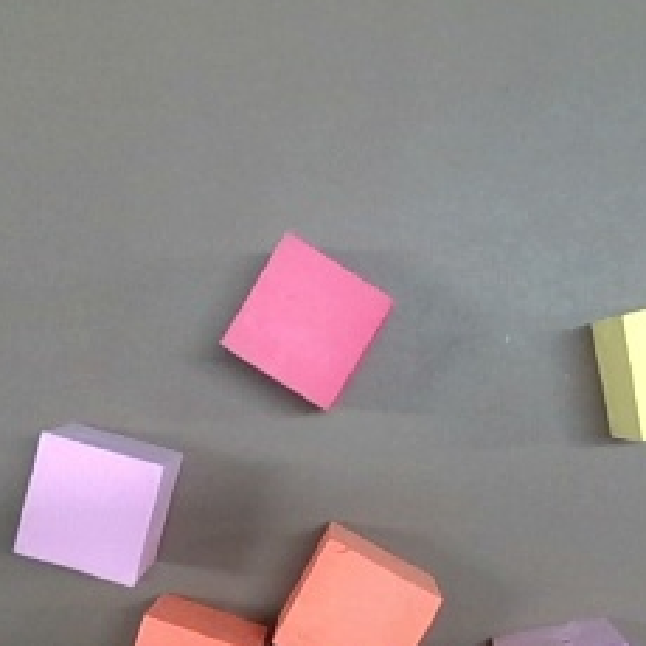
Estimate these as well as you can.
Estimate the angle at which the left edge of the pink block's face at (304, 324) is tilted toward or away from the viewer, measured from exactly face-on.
away by 7°
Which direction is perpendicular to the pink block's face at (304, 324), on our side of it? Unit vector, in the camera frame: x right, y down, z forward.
(-0.10, -0.04, -0.99)
